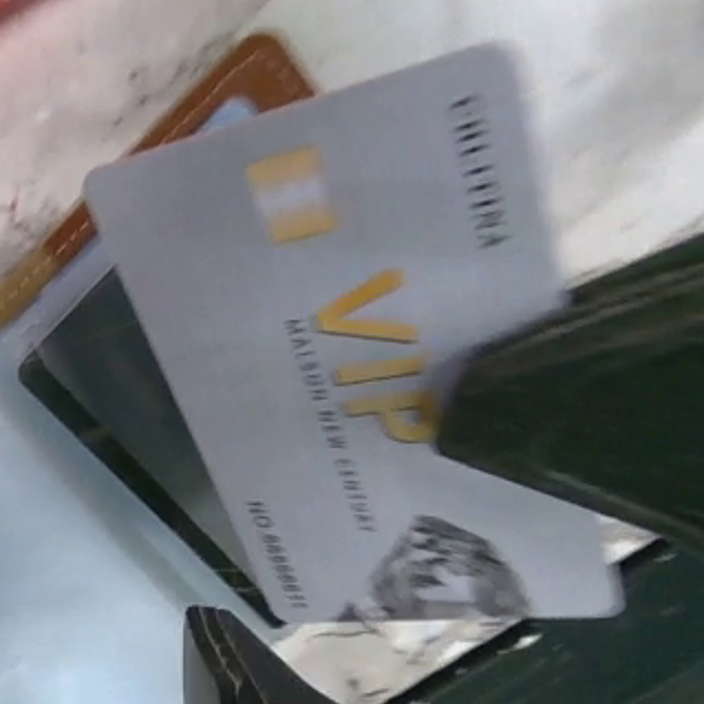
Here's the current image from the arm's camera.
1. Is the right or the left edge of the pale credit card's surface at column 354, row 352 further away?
The left edge.
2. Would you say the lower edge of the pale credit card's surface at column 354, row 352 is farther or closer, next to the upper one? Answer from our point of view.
Farther.
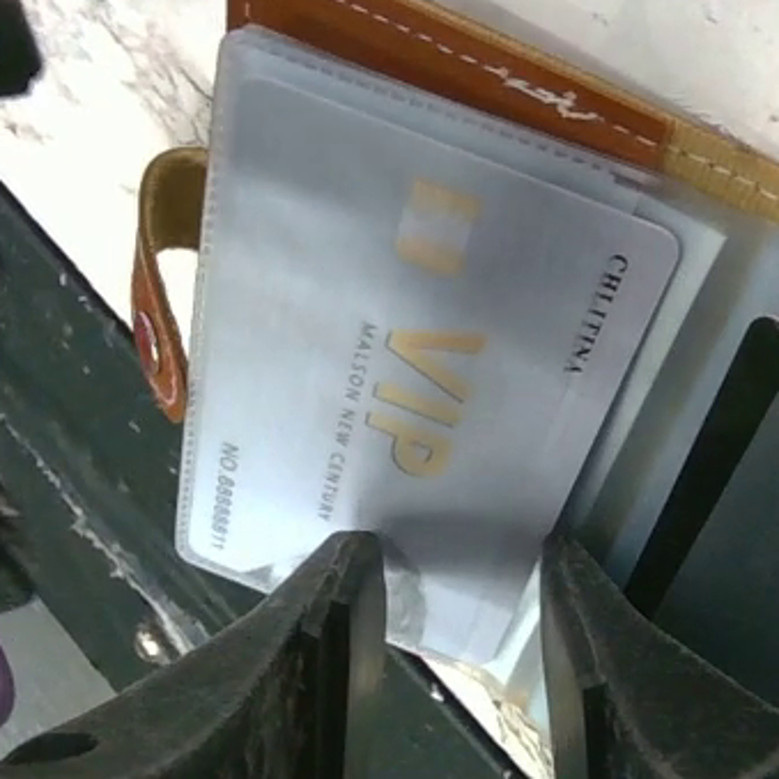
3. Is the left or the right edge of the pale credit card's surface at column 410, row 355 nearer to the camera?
The right edge.
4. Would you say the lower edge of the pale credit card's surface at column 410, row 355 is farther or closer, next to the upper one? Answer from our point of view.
Farther.
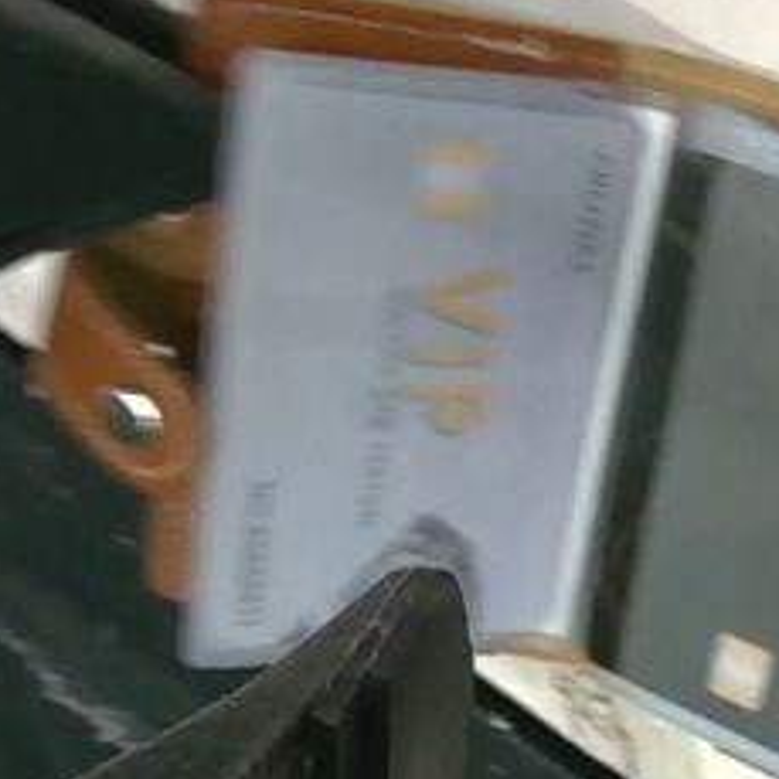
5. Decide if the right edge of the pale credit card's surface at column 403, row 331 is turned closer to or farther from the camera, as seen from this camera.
Farther from the camera.
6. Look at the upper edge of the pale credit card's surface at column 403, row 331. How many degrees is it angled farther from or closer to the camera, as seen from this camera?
Closer to the camera by 24°.
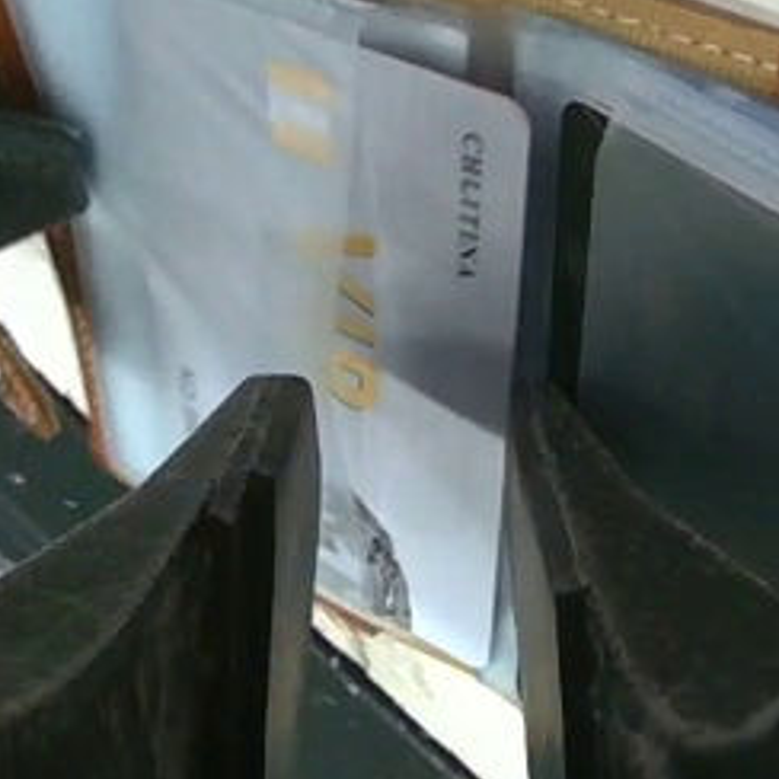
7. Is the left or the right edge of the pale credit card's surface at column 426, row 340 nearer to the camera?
The right edge.
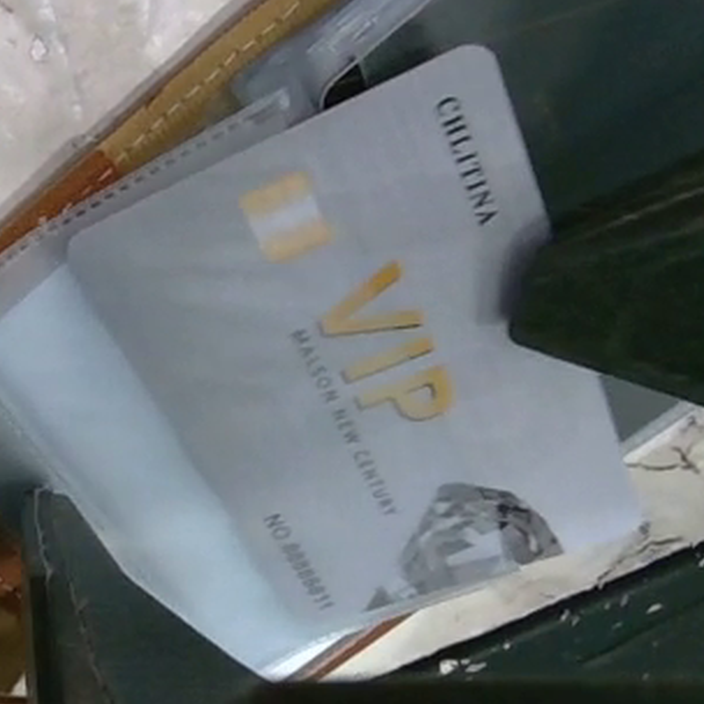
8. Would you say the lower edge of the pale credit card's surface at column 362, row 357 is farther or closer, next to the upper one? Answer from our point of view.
Farther.
